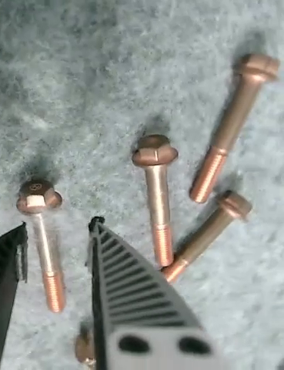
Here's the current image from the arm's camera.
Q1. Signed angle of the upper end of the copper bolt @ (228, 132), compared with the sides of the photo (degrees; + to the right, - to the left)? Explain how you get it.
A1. Ends: upper (263, 55); lower (196, 201)
Result: 25

